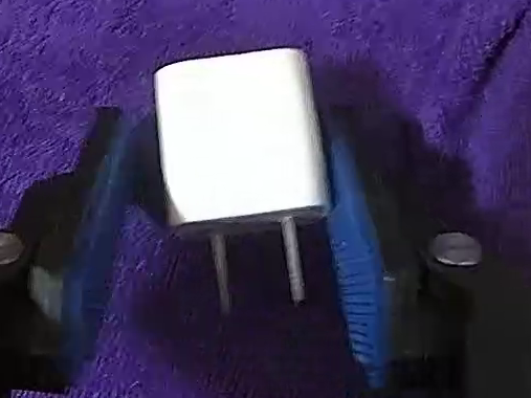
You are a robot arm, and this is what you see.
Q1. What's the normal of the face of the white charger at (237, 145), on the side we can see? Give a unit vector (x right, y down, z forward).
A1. x=-0.04, y=-0.15, z=-0.99

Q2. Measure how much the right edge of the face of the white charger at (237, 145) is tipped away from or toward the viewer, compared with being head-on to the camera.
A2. 5 deg toward the viewer

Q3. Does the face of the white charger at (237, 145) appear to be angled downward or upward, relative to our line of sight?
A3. Upward

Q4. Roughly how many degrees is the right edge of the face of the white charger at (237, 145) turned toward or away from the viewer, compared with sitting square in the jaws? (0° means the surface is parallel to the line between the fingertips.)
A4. 5 deg toward the viewer

